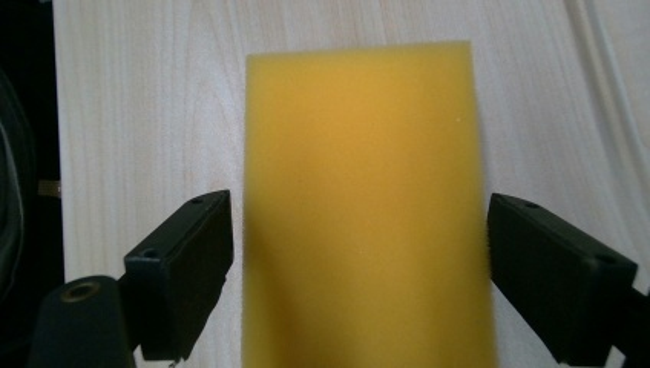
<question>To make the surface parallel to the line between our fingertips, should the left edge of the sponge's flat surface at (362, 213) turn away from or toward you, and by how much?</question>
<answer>Turn it toward me by 6 deg.</answer>
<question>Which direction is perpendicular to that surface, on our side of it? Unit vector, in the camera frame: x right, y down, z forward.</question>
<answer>(-0.09, -0.15, -0.98)</answer>
